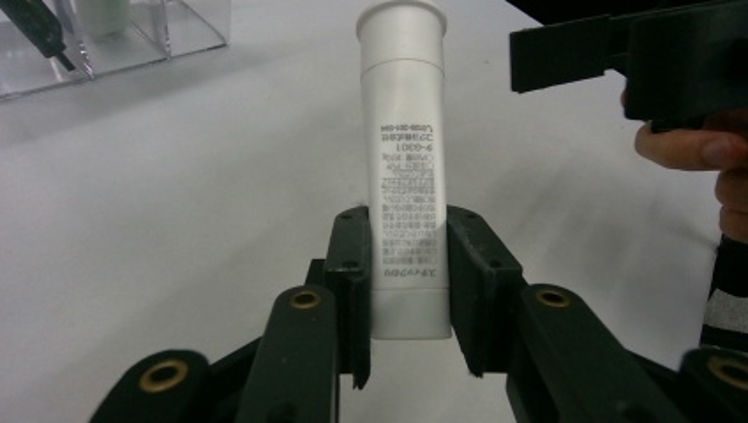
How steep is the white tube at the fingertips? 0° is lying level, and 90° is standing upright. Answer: 28 deg
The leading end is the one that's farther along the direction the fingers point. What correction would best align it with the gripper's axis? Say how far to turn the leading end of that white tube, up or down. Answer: turn it down by 64 deg
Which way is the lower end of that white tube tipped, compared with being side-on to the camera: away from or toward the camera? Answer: toward the camera
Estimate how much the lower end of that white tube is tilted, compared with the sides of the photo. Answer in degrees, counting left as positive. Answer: -1
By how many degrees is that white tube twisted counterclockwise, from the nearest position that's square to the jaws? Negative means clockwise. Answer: 1
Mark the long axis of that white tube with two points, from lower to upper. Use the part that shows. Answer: (410, 337) and (402, 0)
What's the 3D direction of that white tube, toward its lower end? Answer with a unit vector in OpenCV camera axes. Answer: [0.01, 0.99, -0.14]
